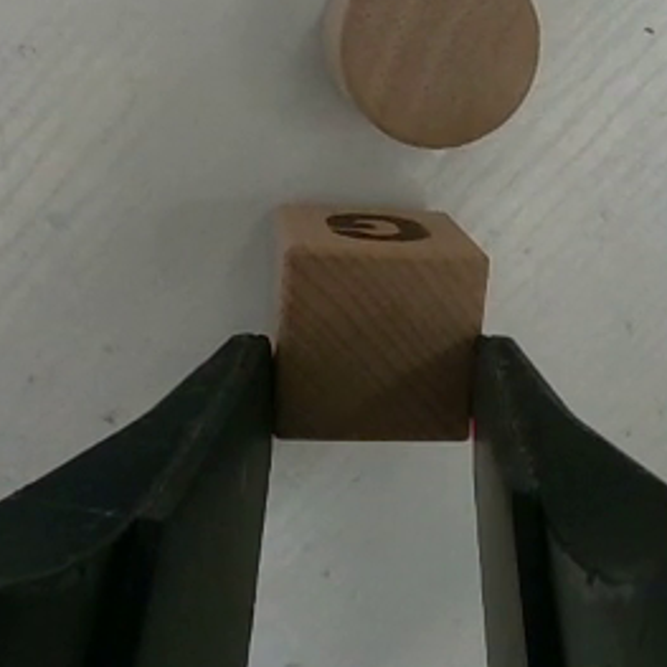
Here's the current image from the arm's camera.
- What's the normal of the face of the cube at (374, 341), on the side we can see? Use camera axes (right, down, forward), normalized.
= (0.05, 0.38, -0.92)
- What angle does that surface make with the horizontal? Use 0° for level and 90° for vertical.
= 4°
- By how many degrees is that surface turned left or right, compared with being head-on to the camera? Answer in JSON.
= {"direction": "right", "degrees": 5}
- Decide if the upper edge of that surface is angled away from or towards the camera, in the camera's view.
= Towards
